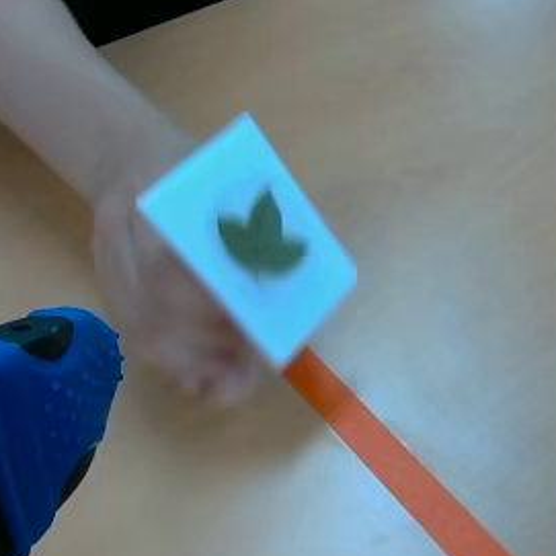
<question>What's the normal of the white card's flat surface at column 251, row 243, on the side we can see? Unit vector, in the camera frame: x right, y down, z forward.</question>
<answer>x=0.59, y=-0.04, z=-0.80</answer>
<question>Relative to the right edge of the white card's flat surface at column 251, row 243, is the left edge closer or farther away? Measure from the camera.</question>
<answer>closer</answer>
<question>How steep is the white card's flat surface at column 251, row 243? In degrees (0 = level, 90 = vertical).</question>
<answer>58 degrees</answer>
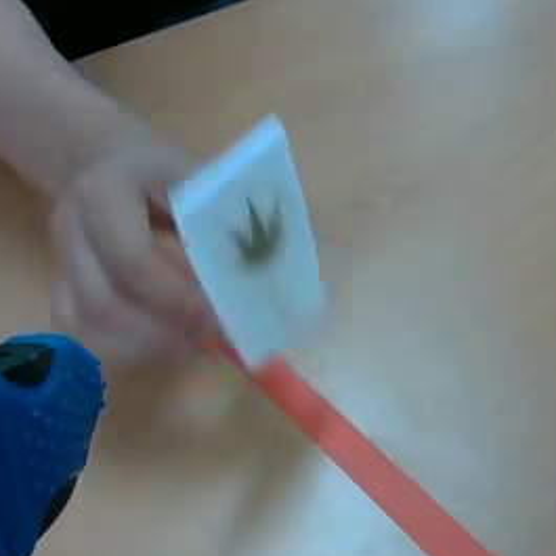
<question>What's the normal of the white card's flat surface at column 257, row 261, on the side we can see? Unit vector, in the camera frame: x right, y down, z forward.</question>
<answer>x=0.81, y=0.20, z=-0.55</answer>
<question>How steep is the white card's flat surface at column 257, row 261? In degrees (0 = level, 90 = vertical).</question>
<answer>81 degrees</answer>
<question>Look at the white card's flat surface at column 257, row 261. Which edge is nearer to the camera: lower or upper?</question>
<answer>upper</answer>
